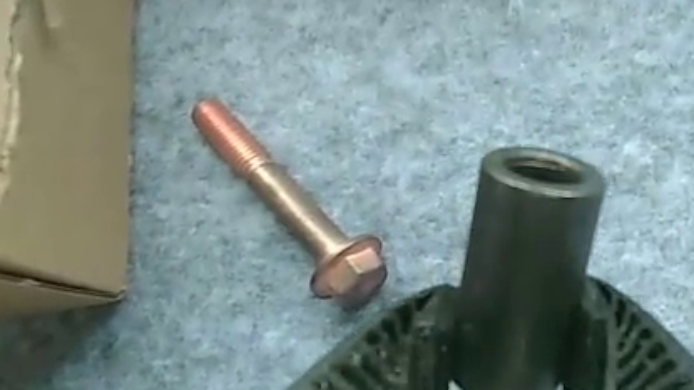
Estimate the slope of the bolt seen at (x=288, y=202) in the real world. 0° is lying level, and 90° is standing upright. 7 degrees
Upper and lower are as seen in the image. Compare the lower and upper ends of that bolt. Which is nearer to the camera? lower
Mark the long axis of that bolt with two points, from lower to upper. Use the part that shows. (x=372, y=297) and (x=200, y=101)
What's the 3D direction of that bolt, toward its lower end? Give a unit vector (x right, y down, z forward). [0.56, 0.63, -0.53]
